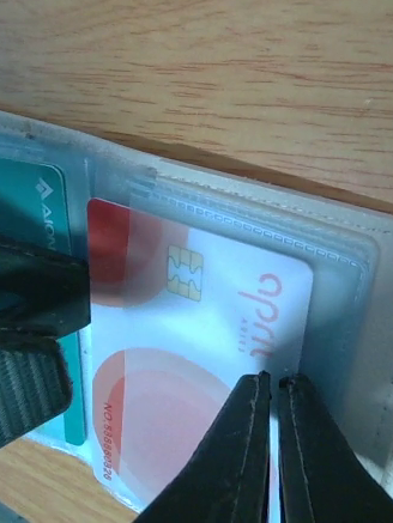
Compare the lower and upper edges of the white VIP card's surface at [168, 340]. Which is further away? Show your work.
Normal (right, down, forward): [-0.56, 0.34, -0.76]
Result: lower
